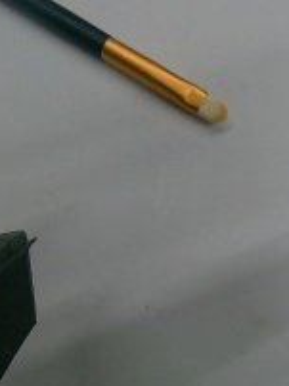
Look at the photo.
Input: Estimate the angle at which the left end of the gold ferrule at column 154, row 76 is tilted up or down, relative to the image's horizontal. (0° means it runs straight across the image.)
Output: up by 30 deg
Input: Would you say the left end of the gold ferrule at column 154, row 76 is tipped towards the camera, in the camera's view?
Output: nope
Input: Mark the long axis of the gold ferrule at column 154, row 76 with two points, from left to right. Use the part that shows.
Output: column 104, row 46 and column 202, row 104
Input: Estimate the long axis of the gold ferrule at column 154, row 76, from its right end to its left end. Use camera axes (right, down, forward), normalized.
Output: x=-0.86, y=-0.50, z=0.10
